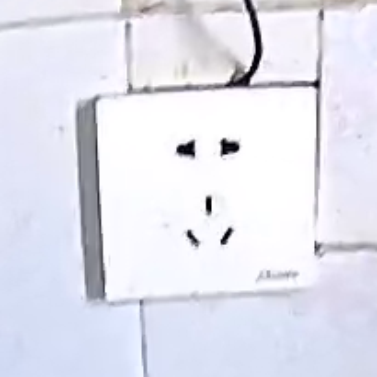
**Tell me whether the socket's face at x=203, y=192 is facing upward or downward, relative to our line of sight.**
down

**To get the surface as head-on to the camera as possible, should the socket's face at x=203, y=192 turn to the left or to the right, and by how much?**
turn it 6° left

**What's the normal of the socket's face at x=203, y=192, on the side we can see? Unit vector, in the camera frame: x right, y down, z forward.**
[0.09, 0.24, -0.97]

